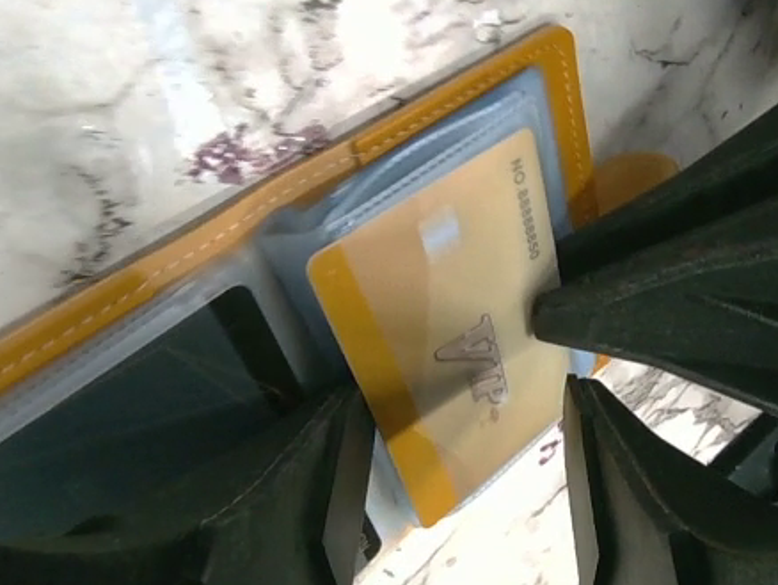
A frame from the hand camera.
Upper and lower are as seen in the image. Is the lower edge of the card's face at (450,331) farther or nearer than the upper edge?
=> farther
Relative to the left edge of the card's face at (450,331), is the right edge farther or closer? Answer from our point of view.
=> farther
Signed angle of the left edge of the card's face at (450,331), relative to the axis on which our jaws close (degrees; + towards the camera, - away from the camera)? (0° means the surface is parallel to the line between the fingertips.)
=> 43
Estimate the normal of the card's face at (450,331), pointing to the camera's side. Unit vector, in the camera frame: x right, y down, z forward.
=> [0.57, 0.33, -0.75]
